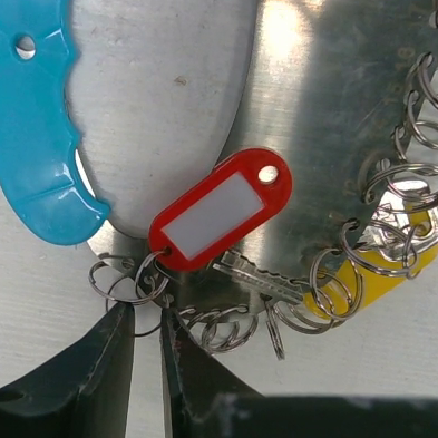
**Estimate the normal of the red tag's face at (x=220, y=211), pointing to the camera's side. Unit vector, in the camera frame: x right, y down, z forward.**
x=-0.01, y=0.28, z=-0.96

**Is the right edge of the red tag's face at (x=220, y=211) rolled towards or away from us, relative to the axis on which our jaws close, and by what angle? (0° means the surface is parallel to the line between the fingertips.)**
Towards by 7 degrees.

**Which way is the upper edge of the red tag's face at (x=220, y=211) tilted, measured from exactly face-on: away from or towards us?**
Towards.

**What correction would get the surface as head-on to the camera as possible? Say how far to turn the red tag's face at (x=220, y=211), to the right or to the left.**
Turn it right by 1 degree.

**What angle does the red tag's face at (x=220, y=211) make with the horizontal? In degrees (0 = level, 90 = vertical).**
8 degrees.

